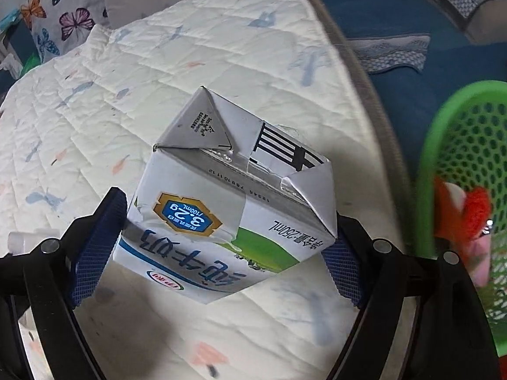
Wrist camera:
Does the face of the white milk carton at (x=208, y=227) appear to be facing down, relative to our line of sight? yep
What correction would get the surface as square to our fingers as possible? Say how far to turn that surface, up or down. turn it 13° up
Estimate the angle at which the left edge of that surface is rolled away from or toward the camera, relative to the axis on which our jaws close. 12° away from the camera
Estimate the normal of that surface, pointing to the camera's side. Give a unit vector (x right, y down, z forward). [-0.10, 0.67, -0.73]
